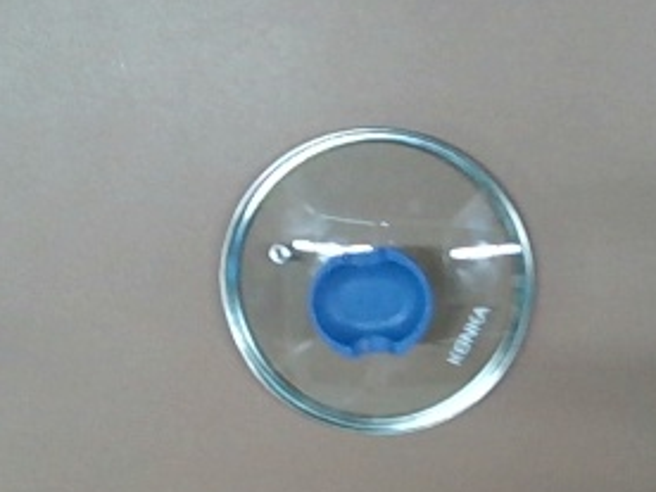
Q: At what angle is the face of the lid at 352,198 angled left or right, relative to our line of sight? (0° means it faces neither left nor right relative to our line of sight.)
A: left by 6°
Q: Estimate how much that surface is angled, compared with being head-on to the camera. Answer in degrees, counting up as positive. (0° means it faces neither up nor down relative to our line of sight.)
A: -5
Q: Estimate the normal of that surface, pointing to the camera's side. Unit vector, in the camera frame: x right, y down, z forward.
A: x=-0.13, y=0.13, z=-0.98
